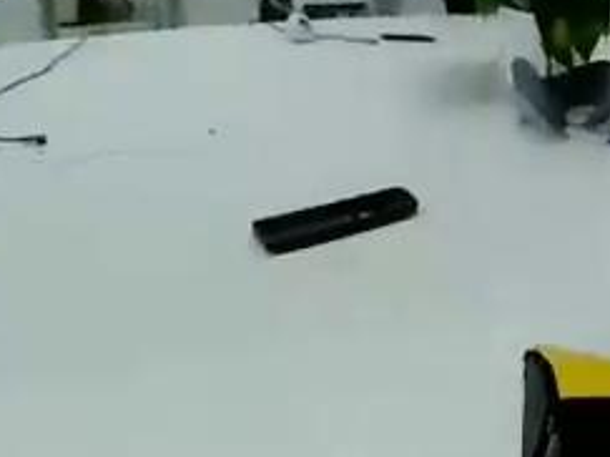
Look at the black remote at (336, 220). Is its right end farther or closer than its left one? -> Farther.
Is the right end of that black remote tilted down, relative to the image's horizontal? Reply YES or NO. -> NO
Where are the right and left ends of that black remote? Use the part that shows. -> (417, 198) and (254, 240)
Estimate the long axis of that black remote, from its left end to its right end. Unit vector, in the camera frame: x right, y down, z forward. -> x=0.91, y=-0.22, z=0.36
